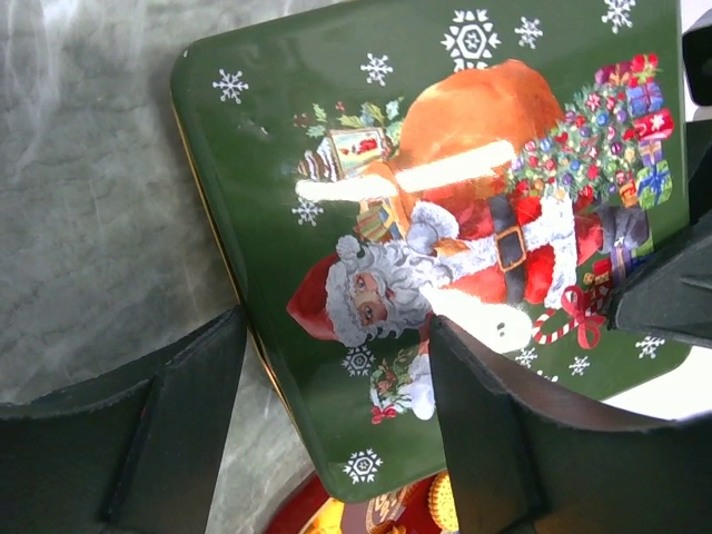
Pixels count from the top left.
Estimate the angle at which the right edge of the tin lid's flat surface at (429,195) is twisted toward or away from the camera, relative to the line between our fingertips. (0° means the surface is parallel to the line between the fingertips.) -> away from the camera by 15°
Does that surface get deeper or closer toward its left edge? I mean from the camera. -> closer
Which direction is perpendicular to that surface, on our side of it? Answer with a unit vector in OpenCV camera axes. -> [0.24, 0.21, -0.95]
